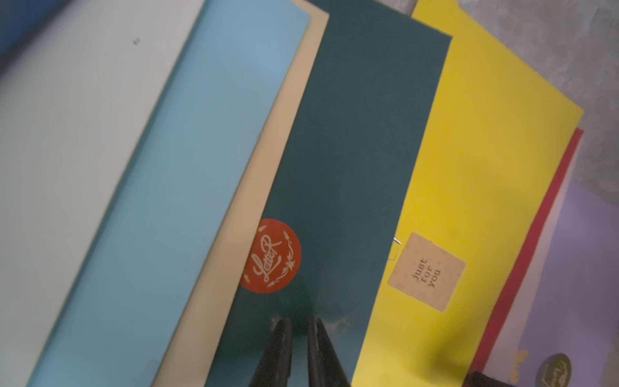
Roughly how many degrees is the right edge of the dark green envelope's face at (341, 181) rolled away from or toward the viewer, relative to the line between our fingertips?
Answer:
12 degrees away
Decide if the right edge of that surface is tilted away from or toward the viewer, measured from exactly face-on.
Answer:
away
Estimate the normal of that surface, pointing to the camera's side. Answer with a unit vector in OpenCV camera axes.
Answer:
x=0.24, y=0.02, z=-0.97
